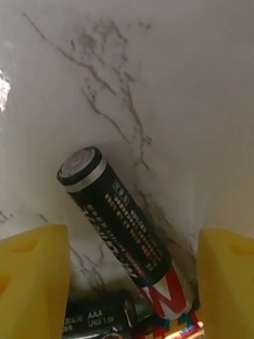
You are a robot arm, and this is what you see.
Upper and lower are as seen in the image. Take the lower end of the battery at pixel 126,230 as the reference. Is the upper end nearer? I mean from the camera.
Yes
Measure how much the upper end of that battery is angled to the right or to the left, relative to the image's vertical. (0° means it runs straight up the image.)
35° to the left
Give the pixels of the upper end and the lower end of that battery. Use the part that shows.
73,154 and 185,313
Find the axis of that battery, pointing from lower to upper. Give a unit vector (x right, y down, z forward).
[-0.49, -0.73, -0.48]
